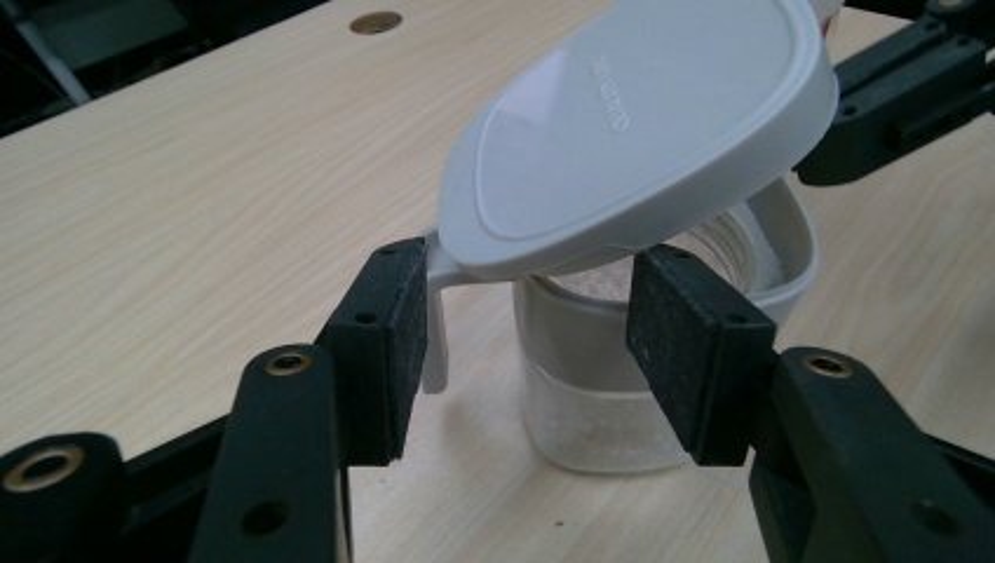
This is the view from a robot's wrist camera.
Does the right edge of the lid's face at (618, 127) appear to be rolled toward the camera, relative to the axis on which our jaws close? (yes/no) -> yes
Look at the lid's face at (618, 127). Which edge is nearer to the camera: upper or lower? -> lower
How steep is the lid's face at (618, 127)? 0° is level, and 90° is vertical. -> 28°
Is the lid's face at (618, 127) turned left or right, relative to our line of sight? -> left
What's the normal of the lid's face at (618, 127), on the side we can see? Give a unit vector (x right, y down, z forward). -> [-0.53, -0.56, -0.64]
